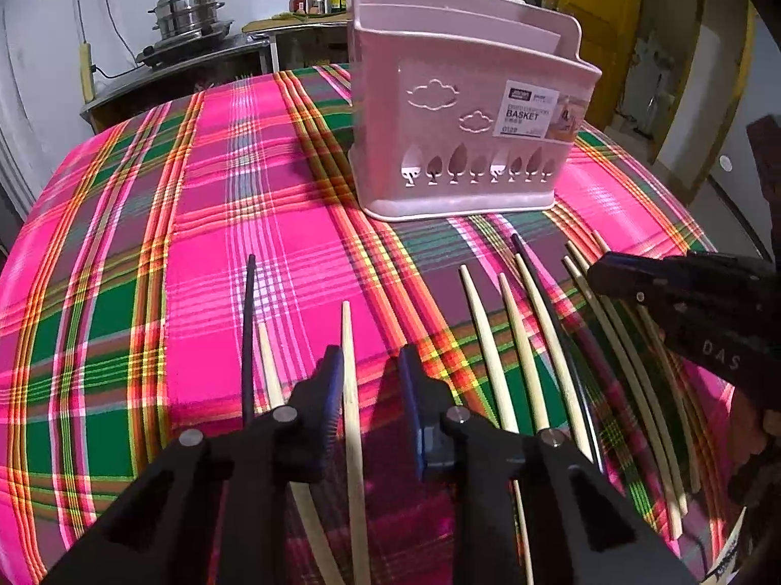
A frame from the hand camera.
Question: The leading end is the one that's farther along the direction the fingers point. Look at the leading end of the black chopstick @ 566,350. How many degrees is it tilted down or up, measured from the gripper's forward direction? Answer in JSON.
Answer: {"direction": "up", "degrees": 38}

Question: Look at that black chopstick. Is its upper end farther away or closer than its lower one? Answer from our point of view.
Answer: Farther away.

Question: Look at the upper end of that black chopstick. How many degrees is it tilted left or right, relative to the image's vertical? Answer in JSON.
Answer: {"direction": "left", "degrees": 20}

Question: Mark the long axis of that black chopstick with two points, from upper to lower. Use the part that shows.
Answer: 513,233 and 600,473

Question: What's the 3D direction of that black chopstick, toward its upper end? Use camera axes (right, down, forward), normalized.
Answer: (-0.15, -0.83, 0.54)

